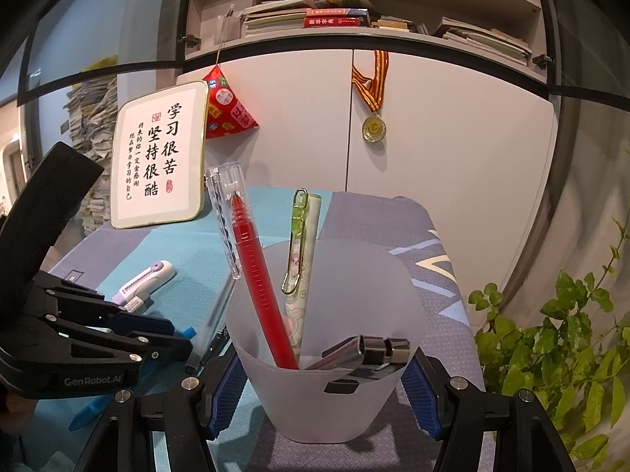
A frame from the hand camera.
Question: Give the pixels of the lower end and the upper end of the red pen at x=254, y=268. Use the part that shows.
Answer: x=290, y=371 and x=227, y=163

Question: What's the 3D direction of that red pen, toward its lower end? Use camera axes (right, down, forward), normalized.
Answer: x=0.26, y=0.96, z=0.04

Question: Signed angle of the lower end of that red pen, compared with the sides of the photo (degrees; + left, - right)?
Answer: -17

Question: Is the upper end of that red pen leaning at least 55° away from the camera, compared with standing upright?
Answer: no

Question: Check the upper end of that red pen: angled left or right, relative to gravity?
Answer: left

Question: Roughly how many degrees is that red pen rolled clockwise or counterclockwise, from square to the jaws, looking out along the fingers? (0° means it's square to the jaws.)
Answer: counterclockwise by 15°

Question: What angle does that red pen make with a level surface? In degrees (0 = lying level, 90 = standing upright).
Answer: 59°

